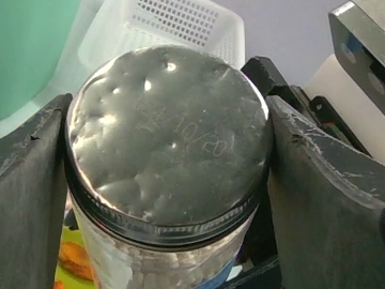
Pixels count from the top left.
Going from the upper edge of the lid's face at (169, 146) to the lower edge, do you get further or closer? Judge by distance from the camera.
Closer
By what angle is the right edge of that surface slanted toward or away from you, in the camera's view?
2° away from me
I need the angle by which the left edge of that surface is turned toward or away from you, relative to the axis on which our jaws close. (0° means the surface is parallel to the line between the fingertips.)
3° toward me
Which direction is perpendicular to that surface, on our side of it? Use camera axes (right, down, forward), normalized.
[0.07, -0.46, -0.89]
